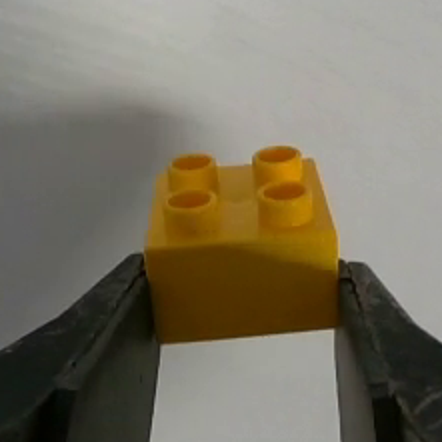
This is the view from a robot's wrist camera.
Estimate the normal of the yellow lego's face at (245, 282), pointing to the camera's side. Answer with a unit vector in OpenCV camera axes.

[-0.02, 0.50, -0.86]

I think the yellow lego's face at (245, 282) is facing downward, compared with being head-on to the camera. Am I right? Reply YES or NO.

YES

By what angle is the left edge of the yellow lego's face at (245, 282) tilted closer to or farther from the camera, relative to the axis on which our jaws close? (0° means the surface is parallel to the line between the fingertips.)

3° closer

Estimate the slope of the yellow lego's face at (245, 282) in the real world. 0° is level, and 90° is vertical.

22°

